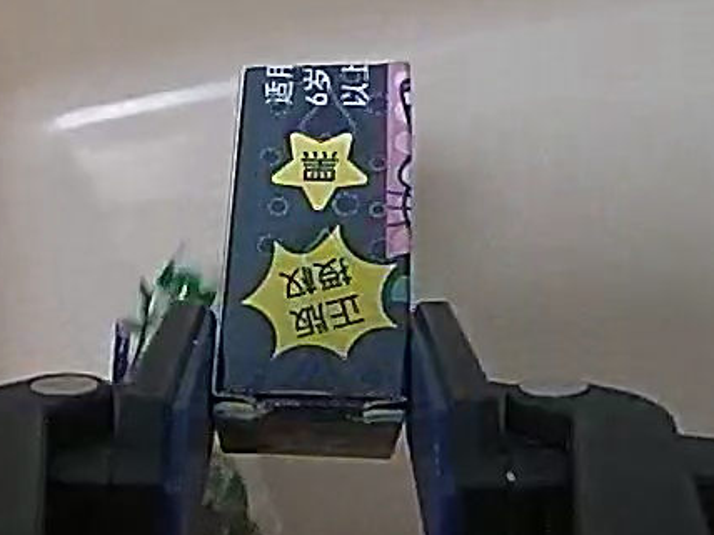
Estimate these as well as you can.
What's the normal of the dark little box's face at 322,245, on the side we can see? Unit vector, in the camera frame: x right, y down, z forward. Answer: x=-0.02, y=-0.52, z=-0.86
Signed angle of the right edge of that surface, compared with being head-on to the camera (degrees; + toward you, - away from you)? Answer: 3
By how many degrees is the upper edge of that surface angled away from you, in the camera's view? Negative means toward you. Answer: 32
